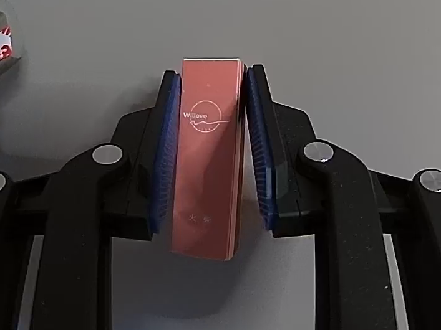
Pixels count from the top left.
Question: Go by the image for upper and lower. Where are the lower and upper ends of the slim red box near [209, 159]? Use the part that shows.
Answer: [206, 259] and [212, 58]

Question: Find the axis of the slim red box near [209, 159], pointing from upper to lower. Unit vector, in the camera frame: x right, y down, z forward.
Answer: (-0.02, 1.00, 0.03)

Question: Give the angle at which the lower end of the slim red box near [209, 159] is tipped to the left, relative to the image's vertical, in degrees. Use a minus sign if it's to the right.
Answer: 2

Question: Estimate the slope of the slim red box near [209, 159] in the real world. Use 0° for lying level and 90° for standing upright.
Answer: 2 degrees

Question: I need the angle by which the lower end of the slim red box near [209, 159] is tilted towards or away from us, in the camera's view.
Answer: away by 1 degree

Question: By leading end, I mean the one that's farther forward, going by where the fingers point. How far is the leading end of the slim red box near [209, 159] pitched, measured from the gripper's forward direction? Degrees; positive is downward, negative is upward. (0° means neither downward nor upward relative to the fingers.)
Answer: -50

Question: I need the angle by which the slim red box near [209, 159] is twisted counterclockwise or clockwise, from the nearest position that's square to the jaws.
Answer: CW by 2 degrees

